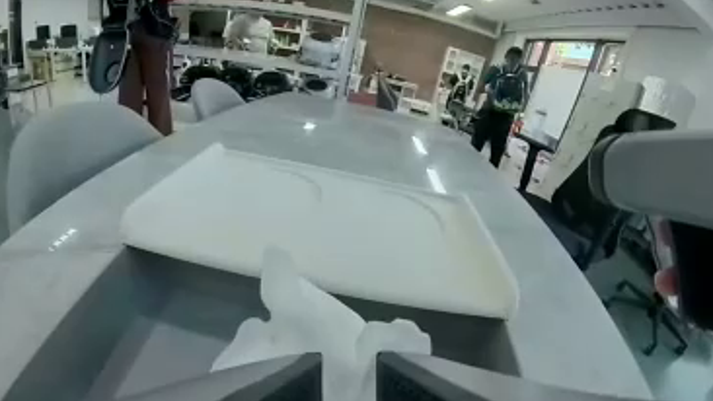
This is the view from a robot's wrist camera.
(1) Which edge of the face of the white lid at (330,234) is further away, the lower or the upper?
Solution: the upper edge
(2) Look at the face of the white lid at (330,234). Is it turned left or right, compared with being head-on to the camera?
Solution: right
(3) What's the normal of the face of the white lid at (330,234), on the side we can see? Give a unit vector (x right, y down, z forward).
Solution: x=0.20, y=-0.85, z=-0.48
